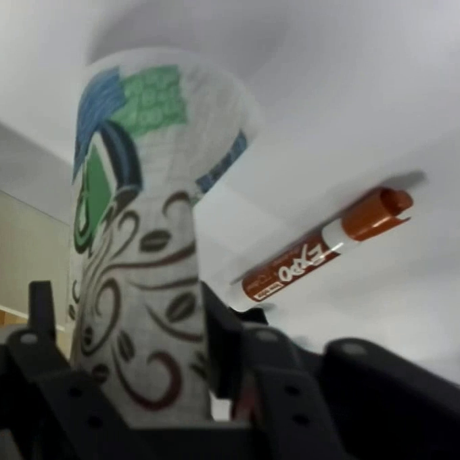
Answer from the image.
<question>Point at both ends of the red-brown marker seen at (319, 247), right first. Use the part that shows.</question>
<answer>(407, 191) and (243, 295)</answer>
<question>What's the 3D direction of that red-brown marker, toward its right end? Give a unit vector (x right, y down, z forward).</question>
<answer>[0.58, -0.52, -0.62]</answer>
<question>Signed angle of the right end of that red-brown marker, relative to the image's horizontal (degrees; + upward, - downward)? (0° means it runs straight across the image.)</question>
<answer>32</answer>
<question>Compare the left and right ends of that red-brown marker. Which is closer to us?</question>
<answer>the right end</answer>
